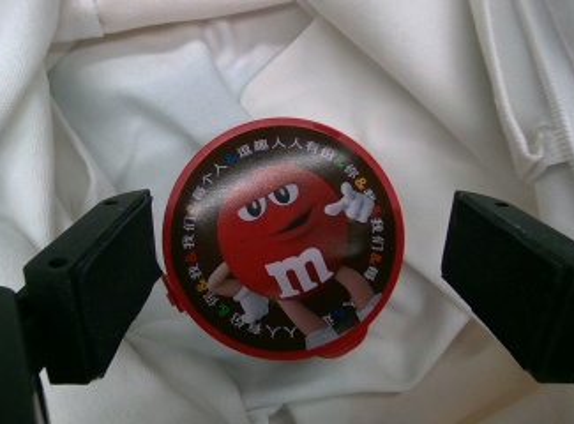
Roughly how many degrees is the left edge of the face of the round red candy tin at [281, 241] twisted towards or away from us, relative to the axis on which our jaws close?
0 degrees
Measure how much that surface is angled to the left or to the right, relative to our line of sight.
Right by 1 degree
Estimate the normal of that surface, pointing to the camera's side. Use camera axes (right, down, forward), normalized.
x=0.03, y=-0.03, z=-1.00
